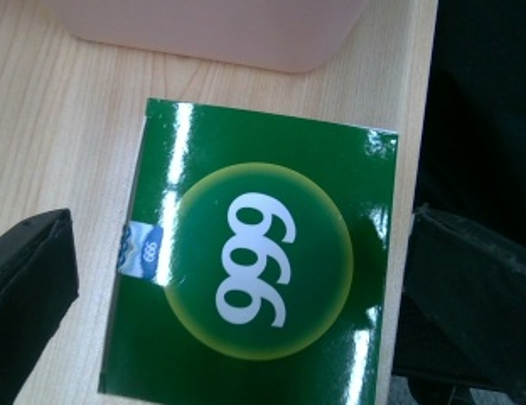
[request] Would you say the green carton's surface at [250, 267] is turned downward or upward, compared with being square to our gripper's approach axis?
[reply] up
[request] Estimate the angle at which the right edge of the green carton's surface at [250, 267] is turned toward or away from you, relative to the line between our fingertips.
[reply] 1 degree toward
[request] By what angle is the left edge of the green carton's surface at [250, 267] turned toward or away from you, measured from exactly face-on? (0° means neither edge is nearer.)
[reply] 7 degrees toward
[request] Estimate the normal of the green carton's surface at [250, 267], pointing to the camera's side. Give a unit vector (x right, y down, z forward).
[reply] x=0.15, y=-0.14, z=-0.98
